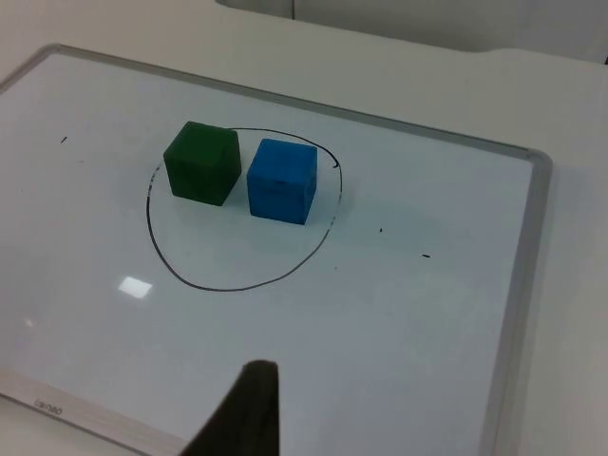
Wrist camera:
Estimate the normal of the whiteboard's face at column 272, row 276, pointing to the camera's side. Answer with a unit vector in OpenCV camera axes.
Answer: (0.01, -0.68, -0.73)
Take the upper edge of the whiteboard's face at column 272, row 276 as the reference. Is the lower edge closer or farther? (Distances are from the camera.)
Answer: closer
